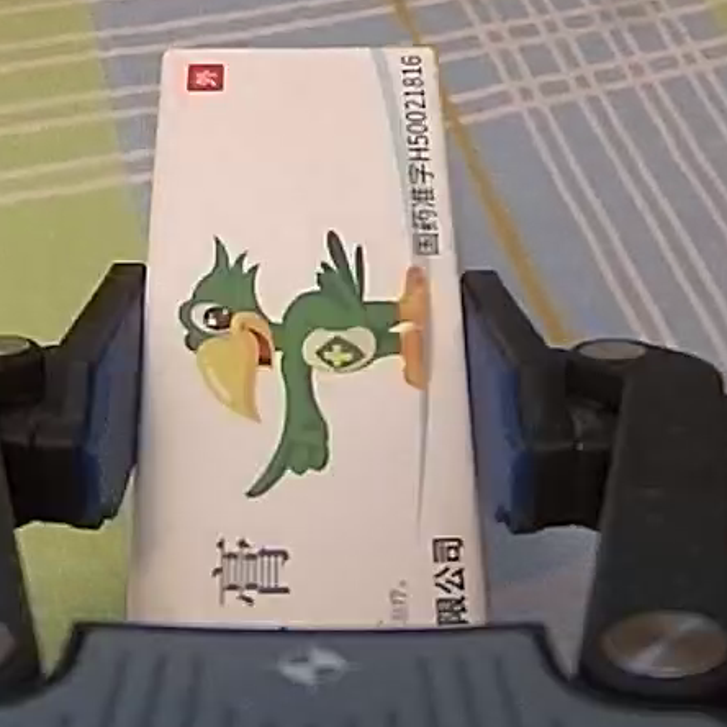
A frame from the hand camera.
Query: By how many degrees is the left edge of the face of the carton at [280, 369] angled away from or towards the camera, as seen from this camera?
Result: 0 deg.
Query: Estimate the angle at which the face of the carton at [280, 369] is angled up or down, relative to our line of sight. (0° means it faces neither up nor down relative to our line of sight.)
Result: Up by 22 deg.
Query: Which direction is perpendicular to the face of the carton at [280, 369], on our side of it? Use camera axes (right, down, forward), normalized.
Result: [0.06, -0.39, -0.92]
